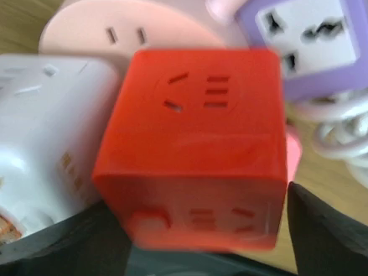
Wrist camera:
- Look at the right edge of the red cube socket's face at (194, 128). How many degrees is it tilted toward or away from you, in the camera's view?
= Toward by 4°
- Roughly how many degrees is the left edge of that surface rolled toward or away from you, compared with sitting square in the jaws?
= Toward by 2°
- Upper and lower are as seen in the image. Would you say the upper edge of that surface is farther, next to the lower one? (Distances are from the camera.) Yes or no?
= Yes
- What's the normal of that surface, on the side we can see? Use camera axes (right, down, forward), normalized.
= (-0.07, -0.62, -0.78)
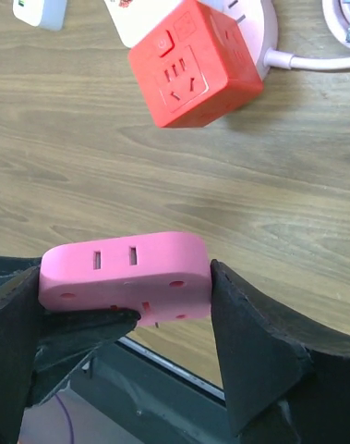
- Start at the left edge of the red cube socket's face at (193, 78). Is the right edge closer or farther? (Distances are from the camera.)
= Closer
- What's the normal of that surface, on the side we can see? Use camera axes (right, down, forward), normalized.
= (-0.54, 0.23, -0.81)
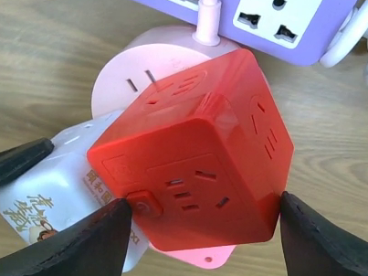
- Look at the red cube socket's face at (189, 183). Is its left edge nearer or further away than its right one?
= Further away
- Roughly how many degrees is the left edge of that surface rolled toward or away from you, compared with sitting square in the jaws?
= Away by 12°
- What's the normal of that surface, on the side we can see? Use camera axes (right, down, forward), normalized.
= (-0.27, 0.55, -0.79)
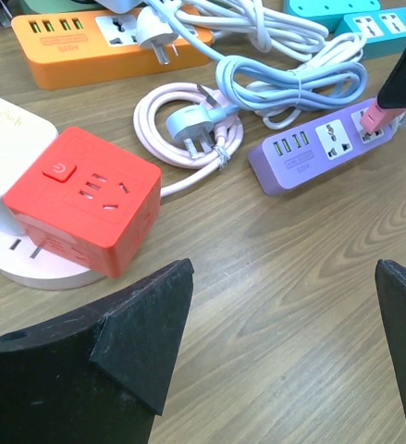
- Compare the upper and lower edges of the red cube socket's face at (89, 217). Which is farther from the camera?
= Upper
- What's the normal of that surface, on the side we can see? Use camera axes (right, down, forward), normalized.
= (0.13, -0.39, -0.91)
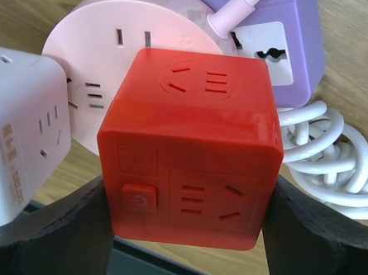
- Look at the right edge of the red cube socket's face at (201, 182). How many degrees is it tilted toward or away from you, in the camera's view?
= Toward by 3°
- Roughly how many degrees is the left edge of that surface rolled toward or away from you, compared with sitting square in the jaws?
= Away by 2°
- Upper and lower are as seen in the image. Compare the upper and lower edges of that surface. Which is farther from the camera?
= Lower
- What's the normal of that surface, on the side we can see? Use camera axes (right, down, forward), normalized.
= (-0.08, 0.62, -0.78)
